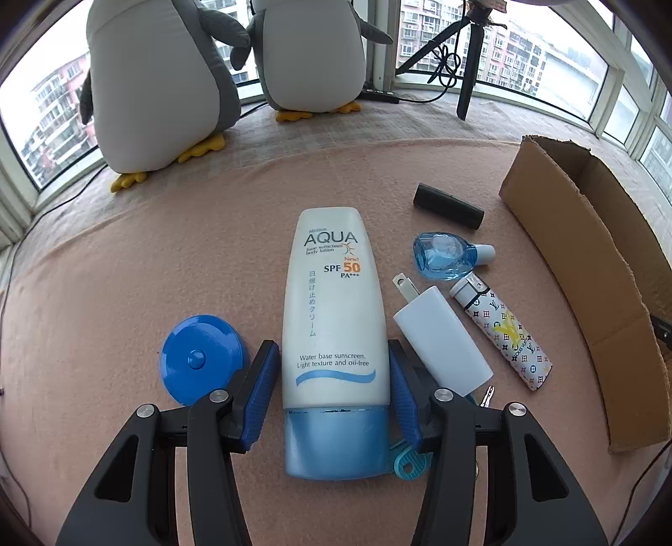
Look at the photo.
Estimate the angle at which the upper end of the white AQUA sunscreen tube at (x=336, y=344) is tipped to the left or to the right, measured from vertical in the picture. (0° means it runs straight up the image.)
0 deg

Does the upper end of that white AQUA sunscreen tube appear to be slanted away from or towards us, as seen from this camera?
away from us

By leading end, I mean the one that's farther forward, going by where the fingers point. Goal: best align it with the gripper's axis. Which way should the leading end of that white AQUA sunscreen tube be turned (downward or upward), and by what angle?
turn it 43 deg downward

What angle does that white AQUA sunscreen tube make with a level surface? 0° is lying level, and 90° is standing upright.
2 deg

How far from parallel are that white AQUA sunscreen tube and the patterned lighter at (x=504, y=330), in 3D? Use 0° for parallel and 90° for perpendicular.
34 deg

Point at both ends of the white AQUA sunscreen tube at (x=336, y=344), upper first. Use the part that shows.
(x=335, y=207) and (x=337, y=479)

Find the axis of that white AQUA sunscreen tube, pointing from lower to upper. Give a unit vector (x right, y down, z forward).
x=-0.01, y=-0.84, z=0.55

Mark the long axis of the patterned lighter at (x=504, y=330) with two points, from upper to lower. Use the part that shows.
(x=460, y=279) and (x=543, y=383)

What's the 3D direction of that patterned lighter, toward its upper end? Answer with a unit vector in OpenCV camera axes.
x=-0.57, y=-0.70, z=0.43

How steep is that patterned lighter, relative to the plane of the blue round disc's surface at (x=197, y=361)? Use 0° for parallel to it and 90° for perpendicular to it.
0 deg

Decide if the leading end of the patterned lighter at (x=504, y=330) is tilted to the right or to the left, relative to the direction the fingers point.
to the left

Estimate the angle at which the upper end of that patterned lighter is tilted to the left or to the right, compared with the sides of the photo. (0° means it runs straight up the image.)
39 deg to the left

